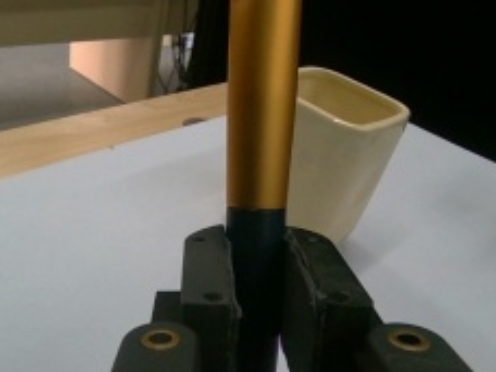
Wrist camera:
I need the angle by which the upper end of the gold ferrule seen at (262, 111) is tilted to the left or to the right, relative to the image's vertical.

To the right by 3°.

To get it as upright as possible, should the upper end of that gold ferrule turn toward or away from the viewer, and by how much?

Turn it toward the viewer by 18°.

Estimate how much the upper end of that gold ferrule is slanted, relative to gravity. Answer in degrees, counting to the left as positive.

14

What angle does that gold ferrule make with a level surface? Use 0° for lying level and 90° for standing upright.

68°.

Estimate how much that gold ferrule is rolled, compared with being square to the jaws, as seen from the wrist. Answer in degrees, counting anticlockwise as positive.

-1

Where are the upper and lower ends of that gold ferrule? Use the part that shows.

(268, 0) and (257, 209)

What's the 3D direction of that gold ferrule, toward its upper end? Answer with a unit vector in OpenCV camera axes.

(0.04, -0.98, -0.20)

